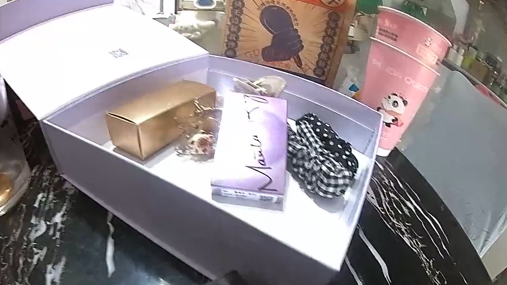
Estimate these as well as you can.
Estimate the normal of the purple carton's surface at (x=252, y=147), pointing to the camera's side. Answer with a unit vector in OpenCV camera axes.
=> [0.12, -0.55, -0.82]
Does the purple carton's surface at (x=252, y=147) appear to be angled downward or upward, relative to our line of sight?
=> up
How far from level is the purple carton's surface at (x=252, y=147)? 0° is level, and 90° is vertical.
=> 25 deg
